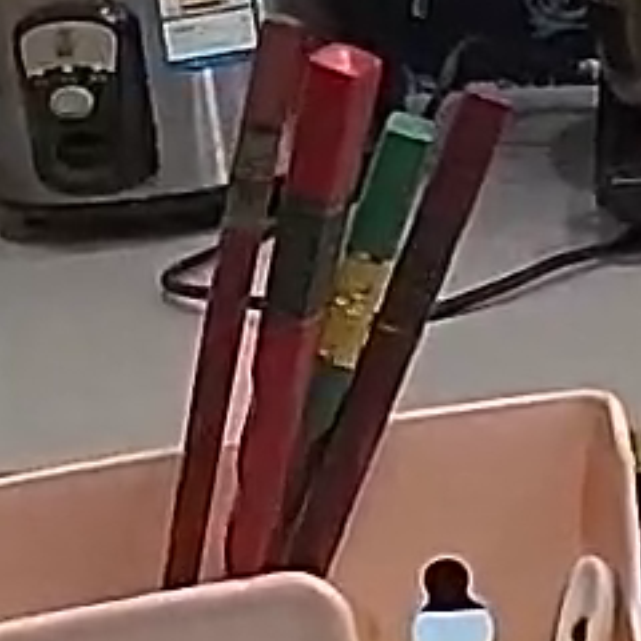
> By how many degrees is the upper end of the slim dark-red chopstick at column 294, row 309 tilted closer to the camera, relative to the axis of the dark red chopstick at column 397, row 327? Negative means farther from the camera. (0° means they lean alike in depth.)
15
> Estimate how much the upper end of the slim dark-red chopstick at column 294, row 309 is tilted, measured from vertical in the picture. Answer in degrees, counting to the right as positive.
11
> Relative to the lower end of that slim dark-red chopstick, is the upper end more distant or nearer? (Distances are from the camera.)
nearer
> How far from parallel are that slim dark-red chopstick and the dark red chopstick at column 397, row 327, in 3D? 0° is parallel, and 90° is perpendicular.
17°
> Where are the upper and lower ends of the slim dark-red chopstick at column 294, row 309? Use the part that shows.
column 346, row 46 and column 245, row 575
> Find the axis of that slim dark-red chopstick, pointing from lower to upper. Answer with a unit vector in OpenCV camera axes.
(0.15, -0.77, -0.62)
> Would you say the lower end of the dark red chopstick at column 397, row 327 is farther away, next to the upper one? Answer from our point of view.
yes
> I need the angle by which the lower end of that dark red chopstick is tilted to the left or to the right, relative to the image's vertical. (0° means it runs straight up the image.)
left by 22°
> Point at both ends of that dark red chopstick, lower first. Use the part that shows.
column 303, row 569 and column 495, row 90
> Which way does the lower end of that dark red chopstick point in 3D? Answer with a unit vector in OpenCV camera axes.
(-0.30, 0.87, 0.40)
